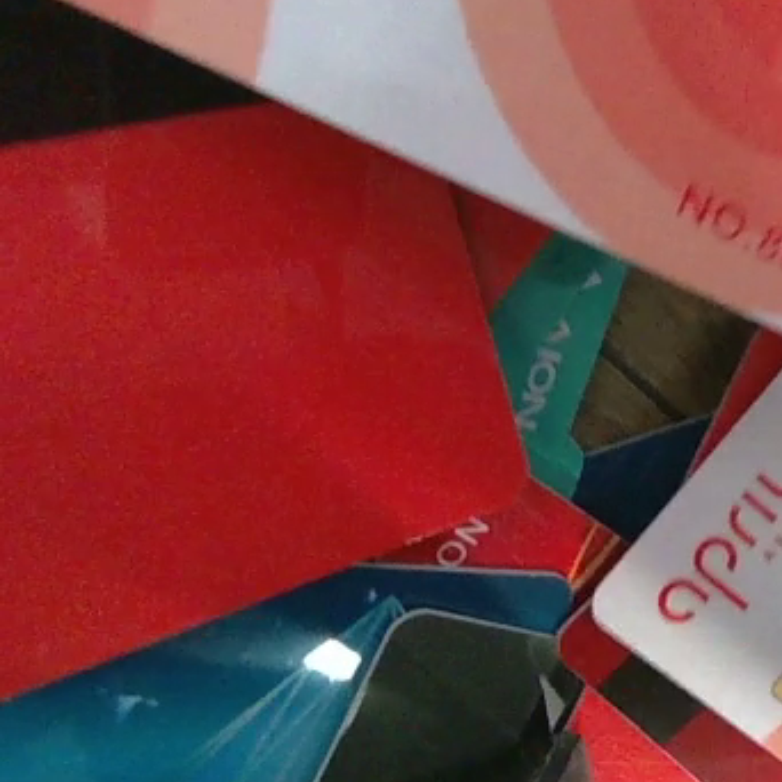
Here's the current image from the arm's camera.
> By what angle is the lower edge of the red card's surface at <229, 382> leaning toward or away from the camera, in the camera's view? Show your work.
Normal (right, down, forward): [0.15, 0.18, -0.97]
Result: 10° away.
